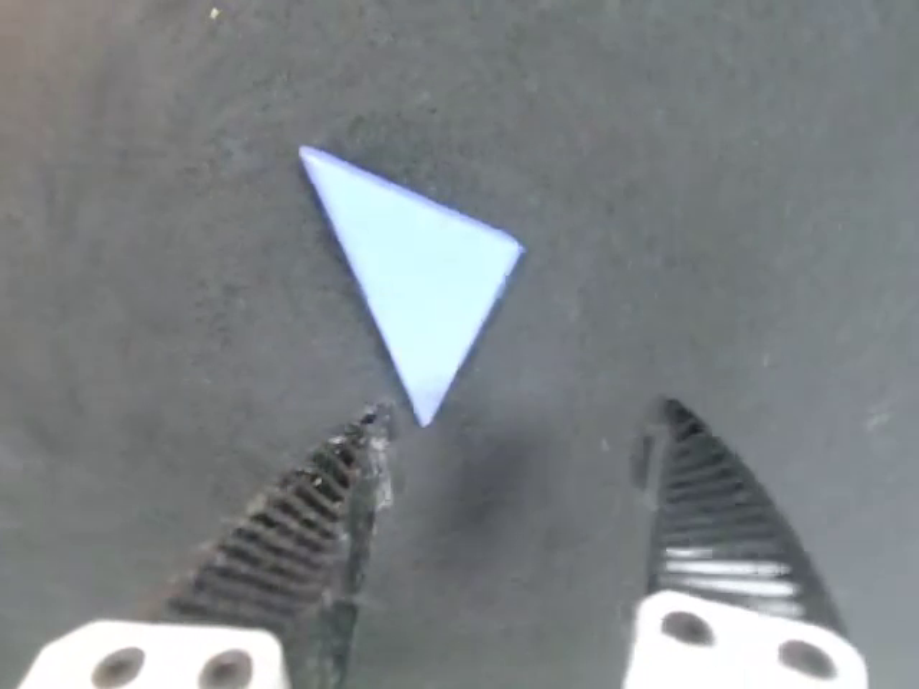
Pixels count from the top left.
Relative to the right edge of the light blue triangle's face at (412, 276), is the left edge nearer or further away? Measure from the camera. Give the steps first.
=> Normal (right, down, forward): [0.24, 0.44, -0.86]
Result: Nearer.
